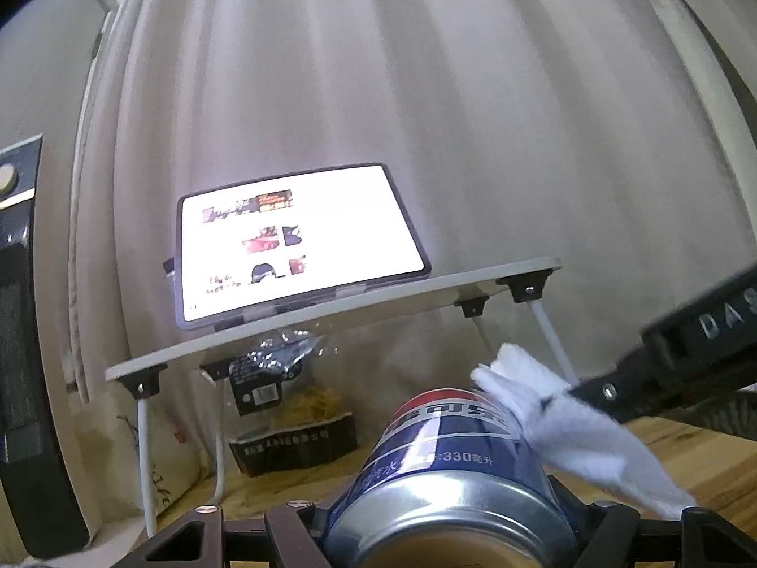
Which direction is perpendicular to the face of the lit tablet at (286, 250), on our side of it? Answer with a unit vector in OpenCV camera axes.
x=0.12, y=-0.57, z=-0.81
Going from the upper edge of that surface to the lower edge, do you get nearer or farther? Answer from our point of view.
Nearer
